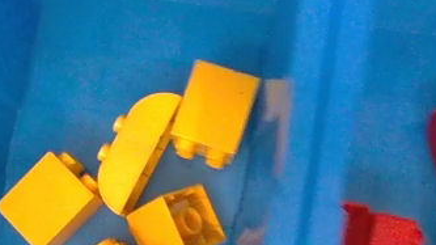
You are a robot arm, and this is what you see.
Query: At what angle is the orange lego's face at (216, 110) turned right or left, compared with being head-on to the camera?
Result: Right by 5 degrees
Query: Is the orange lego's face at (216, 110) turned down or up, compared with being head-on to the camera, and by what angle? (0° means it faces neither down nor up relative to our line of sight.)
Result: Up by 17 degrees
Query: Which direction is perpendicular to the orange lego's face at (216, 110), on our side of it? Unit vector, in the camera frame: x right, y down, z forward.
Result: x=0.08, y=-0.27, z=-0.96
